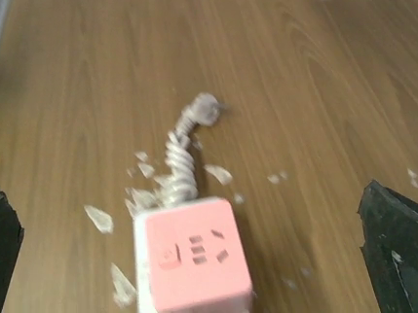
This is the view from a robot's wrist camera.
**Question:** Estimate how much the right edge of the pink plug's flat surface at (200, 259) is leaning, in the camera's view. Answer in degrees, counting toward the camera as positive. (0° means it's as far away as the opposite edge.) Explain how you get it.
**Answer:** Normal (right, down, forward): x=-0.06, y=-0.51, z=-0.86
Result: 5

